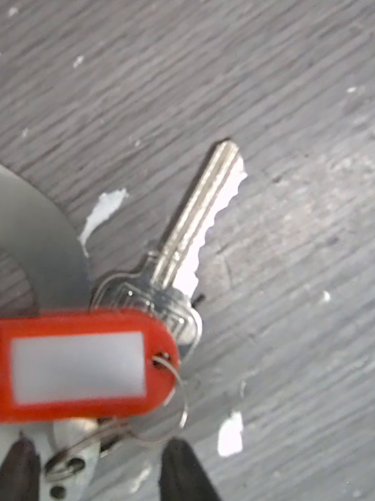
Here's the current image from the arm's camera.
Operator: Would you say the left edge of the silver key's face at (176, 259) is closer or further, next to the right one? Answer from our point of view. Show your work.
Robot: Normal (right, down, forward): x=0.20, y=0.32, z=-0.93
Result: closer
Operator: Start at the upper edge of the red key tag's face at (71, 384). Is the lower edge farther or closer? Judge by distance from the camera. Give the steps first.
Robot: Normal (right, down, forward): x=0.22, y=0.16, z=-0.96
Result: farther
